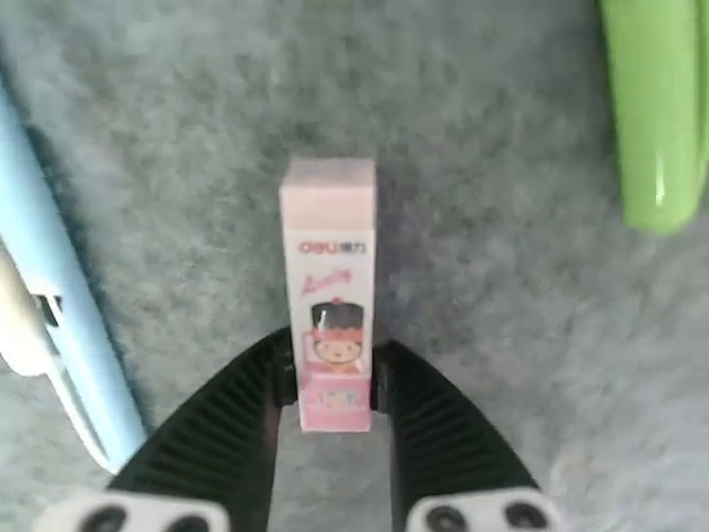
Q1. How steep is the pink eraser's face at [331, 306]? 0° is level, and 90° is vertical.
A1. 3°

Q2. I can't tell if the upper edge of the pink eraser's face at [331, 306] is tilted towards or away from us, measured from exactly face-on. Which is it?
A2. towards us

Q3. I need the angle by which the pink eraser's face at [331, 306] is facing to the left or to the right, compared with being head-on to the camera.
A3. 6° to the left

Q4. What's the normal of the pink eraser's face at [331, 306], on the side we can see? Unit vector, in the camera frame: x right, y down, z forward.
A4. [-0.05, 0.57, -0.82]

